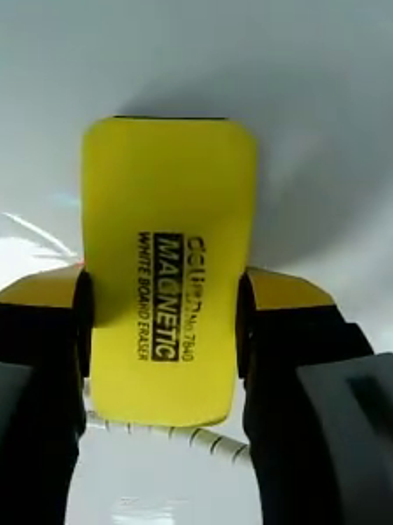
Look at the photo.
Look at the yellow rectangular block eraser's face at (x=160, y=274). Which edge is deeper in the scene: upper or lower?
Lower

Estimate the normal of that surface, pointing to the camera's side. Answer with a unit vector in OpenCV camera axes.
[0.03, 0.35, -0.94]

